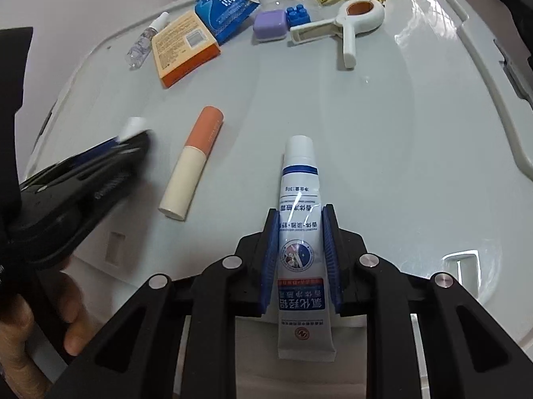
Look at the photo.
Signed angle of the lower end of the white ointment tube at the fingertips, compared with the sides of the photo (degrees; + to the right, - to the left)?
3
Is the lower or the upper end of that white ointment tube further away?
upper
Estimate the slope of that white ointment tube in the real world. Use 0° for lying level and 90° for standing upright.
4 degrees
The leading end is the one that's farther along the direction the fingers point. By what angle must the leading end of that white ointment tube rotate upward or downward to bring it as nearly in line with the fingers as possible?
turn it 42 degrees down
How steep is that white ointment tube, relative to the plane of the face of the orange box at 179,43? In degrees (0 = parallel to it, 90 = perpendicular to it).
10 degrees
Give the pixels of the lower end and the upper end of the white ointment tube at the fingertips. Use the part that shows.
306,363 and 296,135
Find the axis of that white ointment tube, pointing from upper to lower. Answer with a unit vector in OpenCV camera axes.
[-0.03, 0.92, -0.40]
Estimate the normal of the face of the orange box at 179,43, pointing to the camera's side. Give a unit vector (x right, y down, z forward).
[-0.30, -0.22, -0.93]
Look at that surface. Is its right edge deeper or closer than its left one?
closer
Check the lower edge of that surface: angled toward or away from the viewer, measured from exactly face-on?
toward
